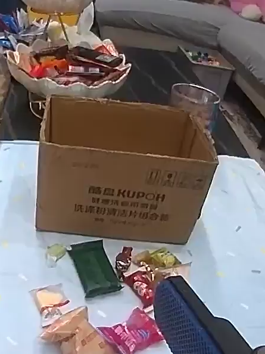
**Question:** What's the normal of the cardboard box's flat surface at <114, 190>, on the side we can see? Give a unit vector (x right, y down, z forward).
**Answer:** x=0.07, y=0.61, z=-0.79

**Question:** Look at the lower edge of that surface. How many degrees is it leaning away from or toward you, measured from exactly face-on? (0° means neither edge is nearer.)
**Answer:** Away by 40°.

